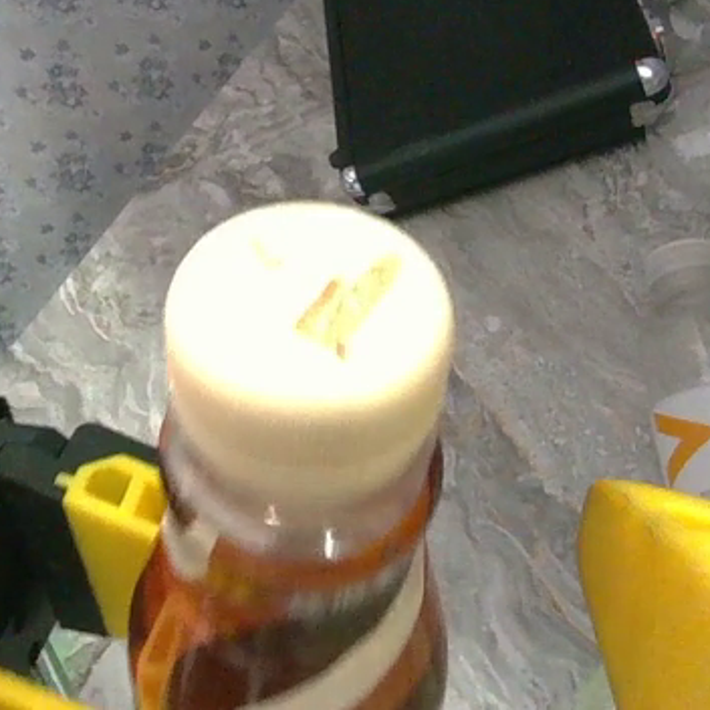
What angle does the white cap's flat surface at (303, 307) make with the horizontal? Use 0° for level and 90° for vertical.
34 deg
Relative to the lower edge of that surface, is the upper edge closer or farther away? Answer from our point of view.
Farther away
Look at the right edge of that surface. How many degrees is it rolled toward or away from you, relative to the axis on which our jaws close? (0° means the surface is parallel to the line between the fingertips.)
2 deg away from me
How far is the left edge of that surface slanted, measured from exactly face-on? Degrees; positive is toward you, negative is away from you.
3
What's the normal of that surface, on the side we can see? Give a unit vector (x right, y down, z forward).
x=0.09, y=-0.59, z=-0.80
